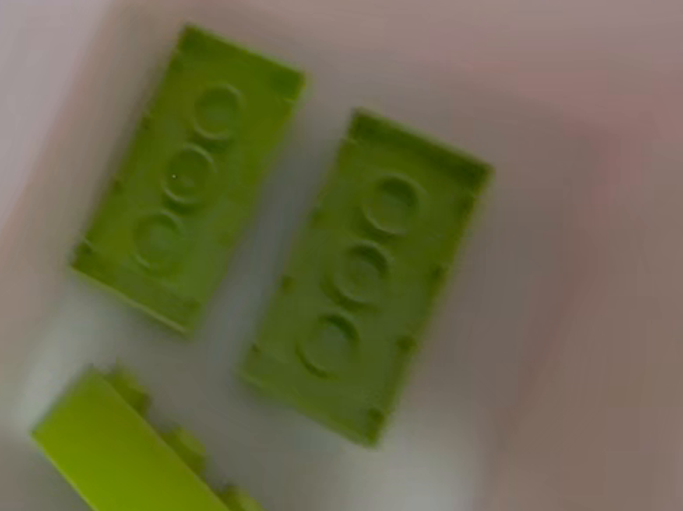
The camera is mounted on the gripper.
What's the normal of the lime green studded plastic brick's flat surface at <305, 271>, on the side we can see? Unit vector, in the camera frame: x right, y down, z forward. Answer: x=0.12, y=-0.20, z=-0.97
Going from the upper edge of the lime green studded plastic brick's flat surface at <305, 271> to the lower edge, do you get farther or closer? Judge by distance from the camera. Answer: closer
